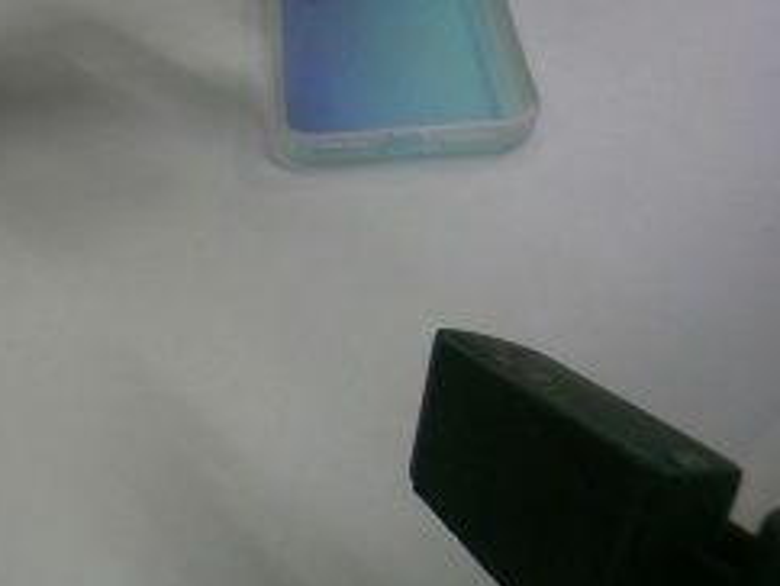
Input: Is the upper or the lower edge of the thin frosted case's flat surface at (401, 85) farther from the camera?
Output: Upper
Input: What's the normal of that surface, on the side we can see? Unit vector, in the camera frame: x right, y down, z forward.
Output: x=0.12, y=-0.63, z=-0.77
